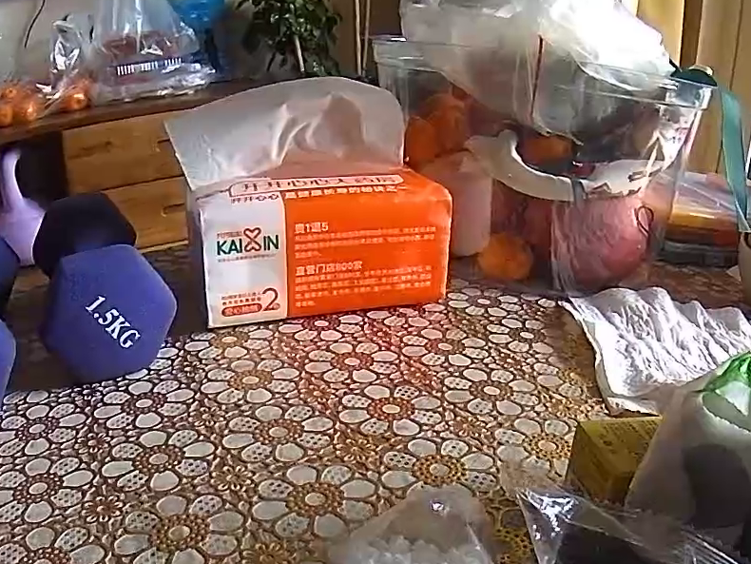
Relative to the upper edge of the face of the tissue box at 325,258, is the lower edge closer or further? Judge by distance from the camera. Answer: Further.
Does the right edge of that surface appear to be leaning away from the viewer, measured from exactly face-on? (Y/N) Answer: Y
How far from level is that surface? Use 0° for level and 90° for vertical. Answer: 88°.
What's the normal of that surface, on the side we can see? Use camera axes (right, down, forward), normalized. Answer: [0.33, 0.33, -0.89]
